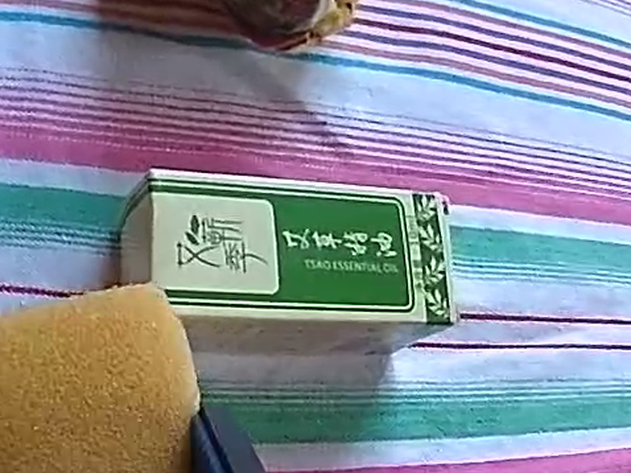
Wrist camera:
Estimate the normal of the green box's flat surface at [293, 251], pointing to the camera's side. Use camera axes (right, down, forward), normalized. x=0.41, y=-0.26, z=-0.87
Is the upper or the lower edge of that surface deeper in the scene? Upper.
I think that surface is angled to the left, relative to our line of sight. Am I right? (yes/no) No.
